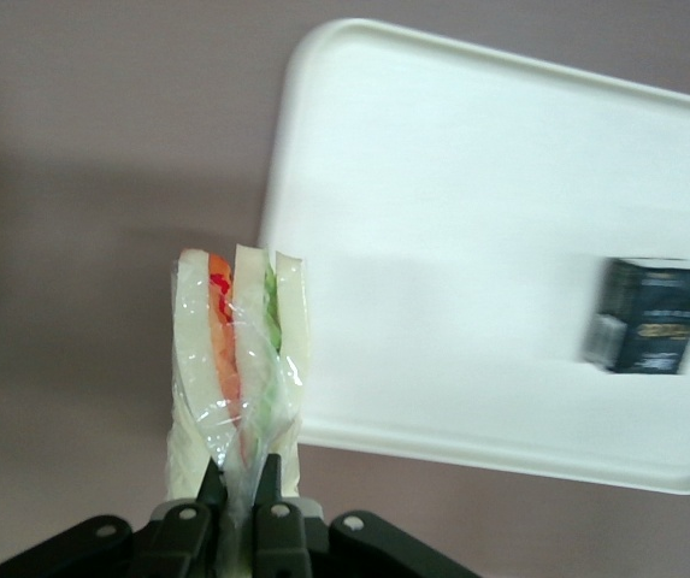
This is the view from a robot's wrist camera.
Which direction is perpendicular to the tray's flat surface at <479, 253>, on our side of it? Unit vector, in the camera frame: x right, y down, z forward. (0.12, 0.29, -0.95)
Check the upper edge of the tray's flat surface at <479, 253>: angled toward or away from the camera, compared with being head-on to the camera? toward
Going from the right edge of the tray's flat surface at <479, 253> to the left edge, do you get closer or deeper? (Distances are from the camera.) closer
